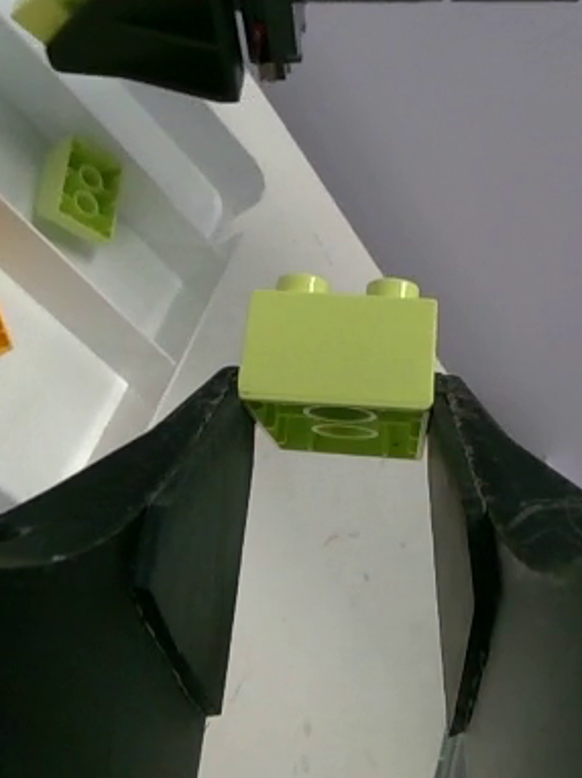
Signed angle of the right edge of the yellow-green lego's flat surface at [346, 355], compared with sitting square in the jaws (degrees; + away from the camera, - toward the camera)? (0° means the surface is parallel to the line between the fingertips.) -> -2
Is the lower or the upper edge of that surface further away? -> the upper edge
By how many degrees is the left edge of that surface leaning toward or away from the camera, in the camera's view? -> away from the camera by 4°
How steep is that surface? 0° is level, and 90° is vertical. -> 57°
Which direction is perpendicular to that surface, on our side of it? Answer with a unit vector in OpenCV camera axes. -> [-0.13, -0.25, -0.96]
